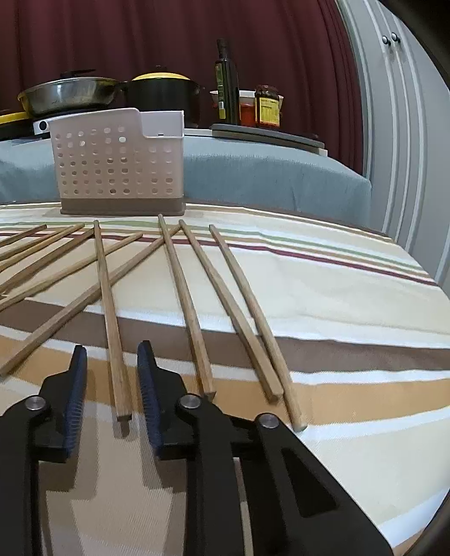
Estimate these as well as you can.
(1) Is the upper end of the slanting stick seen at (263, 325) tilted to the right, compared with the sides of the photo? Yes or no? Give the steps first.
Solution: Ends: upper (210, 224); lower (300, 431)
Result: no
